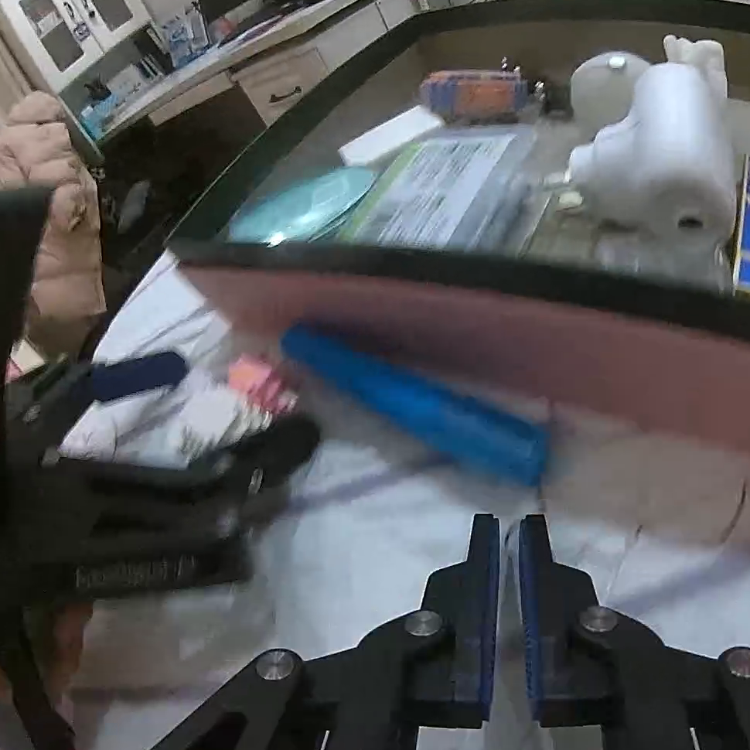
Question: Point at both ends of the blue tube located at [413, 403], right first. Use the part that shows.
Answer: [544, 470] and [284, 334]

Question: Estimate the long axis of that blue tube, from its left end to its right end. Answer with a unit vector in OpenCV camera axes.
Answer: (0.70, 0.36, -0.62)

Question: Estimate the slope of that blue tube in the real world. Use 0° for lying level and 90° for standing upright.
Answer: 2 deg

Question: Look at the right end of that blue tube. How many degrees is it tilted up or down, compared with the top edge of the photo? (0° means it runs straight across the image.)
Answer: Down by 28 deg

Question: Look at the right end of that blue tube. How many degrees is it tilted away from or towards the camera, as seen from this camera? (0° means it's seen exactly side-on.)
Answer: Towards by 36 deg

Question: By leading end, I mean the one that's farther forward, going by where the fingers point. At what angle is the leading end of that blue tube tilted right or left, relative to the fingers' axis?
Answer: Left by 60 deg

